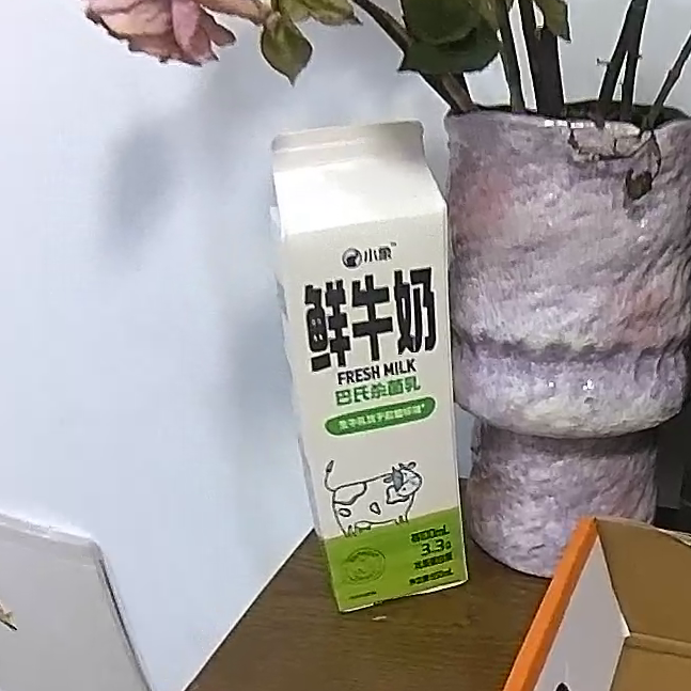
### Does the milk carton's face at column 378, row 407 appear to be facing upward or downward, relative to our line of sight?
down

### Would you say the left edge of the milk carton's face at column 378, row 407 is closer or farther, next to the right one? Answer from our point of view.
closer

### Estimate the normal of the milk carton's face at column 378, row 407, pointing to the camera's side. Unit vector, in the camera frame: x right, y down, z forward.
[0.16, 0.32, -0.93]

